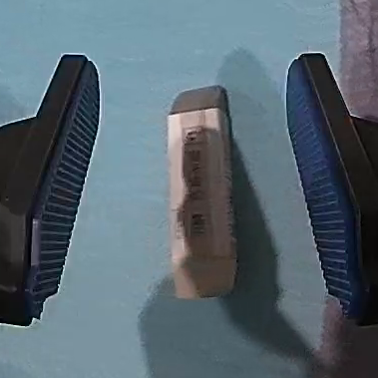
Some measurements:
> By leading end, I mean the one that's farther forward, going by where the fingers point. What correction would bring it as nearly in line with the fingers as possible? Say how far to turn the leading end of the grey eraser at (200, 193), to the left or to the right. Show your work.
Ends: upper (194, 87); lower (207, 298)
Axis, lower to upper (right, down, forward): x=-0.05, y=-0.97, z=0.24
Fingers: x=0.01, y=-0.65, z=0.76
Result: turn it right by 4°
